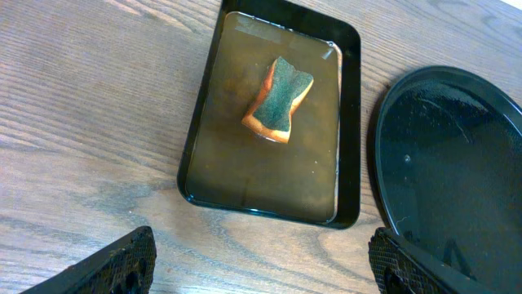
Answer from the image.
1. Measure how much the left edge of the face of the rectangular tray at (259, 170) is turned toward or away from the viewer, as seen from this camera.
toward the viewer by 16 deg
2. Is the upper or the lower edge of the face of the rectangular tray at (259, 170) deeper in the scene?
the upper edge
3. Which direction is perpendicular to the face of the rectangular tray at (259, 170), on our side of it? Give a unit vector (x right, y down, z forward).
[0.27, -0.29, -0.92]
